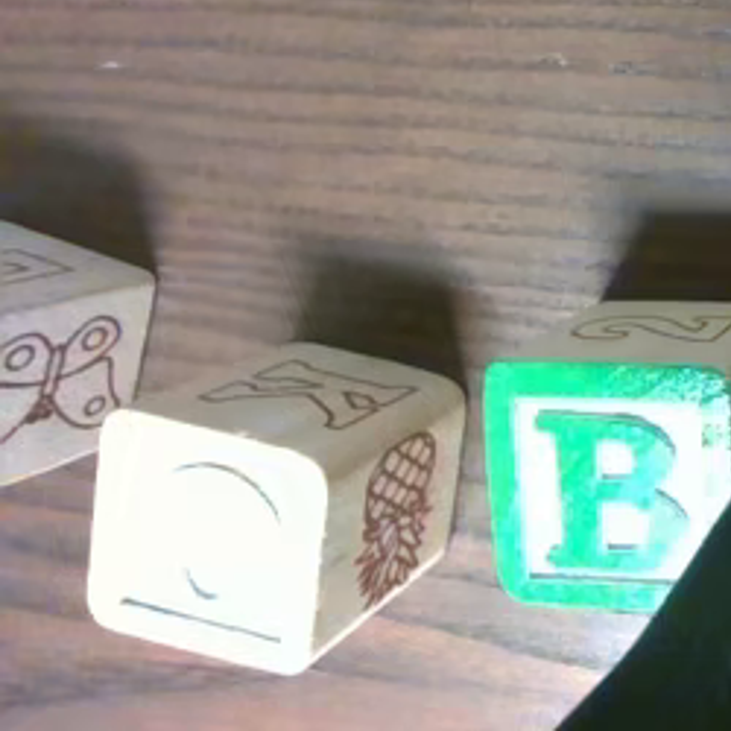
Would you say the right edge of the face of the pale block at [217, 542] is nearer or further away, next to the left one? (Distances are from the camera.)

nearer

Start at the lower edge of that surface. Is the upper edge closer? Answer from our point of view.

yes

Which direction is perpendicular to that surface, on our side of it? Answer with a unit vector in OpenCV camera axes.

(-0.58, 0.27, -0.77)

